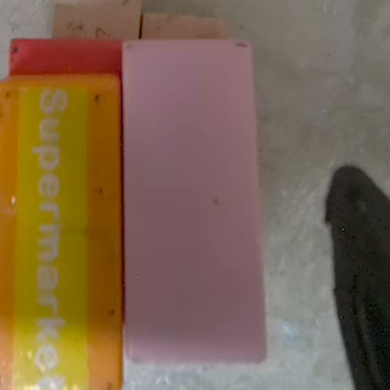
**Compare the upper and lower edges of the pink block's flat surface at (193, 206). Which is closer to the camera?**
Upper

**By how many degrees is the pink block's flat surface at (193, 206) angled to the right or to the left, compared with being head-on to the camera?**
7 deg right

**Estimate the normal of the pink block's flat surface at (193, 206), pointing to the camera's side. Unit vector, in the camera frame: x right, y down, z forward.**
[0.13, 0.24, -0.96]

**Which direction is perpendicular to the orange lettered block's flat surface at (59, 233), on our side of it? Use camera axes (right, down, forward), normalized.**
[0.07, 0.23, -0.97]

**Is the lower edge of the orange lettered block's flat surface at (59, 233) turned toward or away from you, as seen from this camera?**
Away

